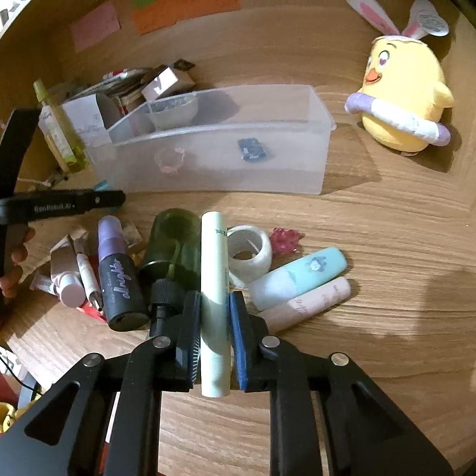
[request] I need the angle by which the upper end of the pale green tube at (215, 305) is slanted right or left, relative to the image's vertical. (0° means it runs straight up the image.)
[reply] 1° left.
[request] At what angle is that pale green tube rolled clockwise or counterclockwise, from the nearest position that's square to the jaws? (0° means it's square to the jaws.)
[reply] 1° counterclockwise.
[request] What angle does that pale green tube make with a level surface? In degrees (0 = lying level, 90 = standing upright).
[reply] 17°.
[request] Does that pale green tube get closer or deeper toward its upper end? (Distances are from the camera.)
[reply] Deeper.
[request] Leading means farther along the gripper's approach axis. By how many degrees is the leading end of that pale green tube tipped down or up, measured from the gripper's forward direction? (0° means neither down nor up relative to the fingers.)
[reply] 53° up.
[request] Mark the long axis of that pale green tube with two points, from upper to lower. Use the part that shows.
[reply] (213, 211) and (216, 397)
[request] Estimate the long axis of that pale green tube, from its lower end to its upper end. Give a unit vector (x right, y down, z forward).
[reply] x=-0.05, y=-0.91, z=0.40
